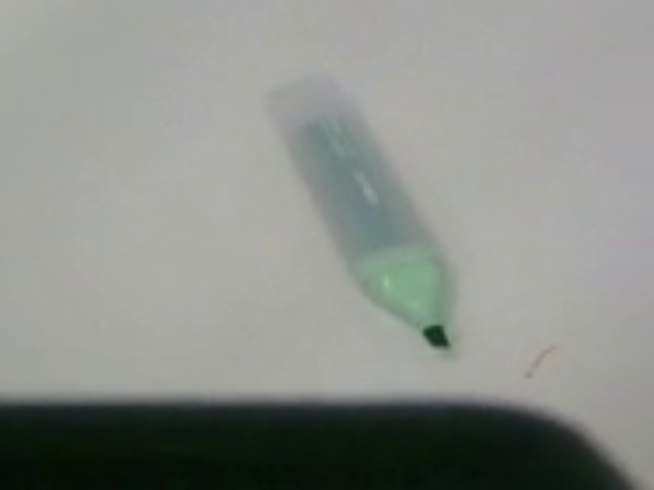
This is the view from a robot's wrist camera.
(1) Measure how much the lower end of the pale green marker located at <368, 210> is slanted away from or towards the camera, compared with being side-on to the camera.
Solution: Towards by 37 degrees.
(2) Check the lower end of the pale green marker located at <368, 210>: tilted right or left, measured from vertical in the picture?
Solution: Right.
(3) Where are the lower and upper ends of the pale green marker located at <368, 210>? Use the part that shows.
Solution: <443, 350> and <298, 81>
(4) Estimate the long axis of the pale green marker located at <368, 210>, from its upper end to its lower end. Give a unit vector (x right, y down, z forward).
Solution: x=0.30, y=0.75, z=-0.59
